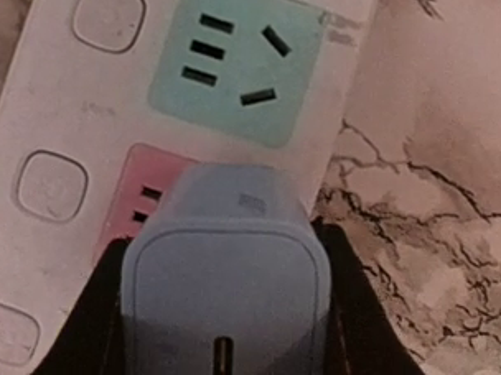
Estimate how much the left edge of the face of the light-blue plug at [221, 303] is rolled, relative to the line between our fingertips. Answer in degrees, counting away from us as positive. 4
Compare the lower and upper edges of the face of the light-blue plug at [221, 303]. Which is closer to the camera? Upper.
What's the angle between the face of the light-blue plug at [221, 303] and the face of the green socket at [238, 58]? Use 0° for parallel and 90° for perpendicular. 6 degrees.
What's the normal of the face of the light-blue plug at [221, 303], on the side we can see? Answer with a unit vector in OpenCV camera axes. [0.02, 0.19, -0.98]
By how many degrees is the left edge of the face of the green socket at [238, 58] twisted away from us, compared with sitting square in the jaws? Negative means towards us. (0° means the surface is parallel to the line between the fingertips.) -3
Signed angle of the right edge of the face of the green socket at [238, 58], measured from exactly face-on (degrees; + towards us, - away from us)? -6
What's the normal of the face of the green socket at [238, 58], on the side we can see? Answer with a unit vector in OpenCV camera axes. [0.13, 0.22, -0.97]
